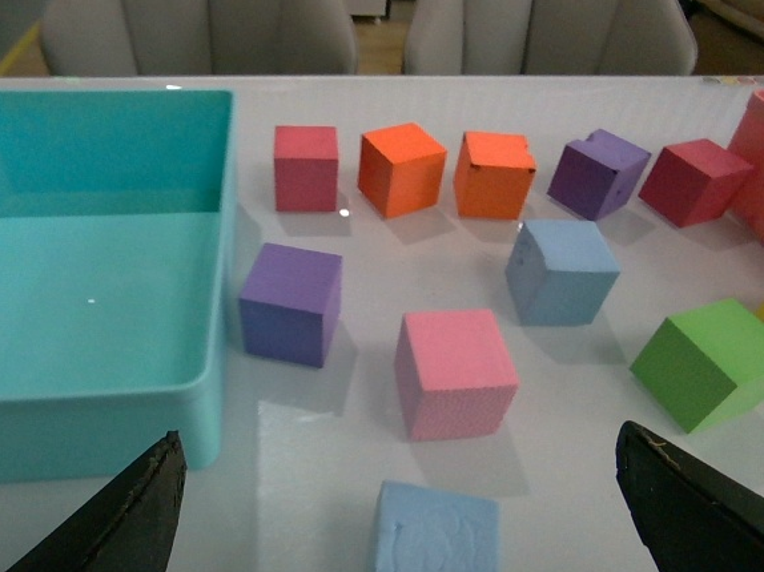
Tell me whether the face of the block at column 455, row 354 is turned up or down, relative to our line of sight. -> up
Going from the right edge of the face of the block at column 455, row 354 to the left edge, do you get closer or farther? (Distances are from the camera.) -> closer
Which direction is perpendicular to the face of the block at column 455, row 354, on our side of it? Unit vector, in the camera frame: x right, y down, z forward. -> [0.10, -0.71, -0.69]
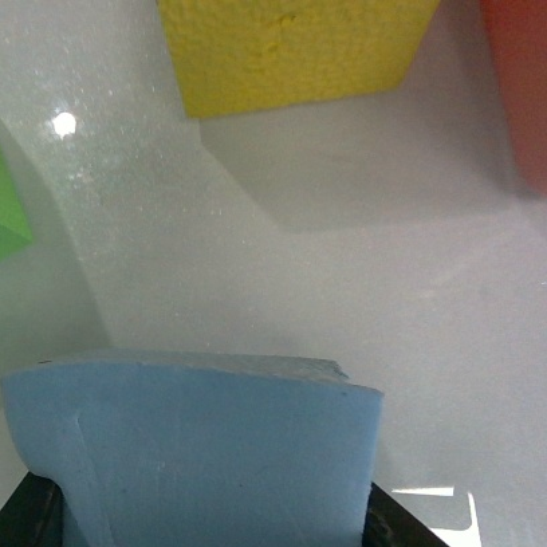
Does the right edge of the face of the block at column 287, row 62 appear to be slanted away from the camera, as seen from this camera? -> yes
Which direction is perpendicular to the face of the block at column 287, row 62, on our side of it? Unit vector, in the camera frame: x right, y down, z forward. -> [0.07, 0.98, -0.18]
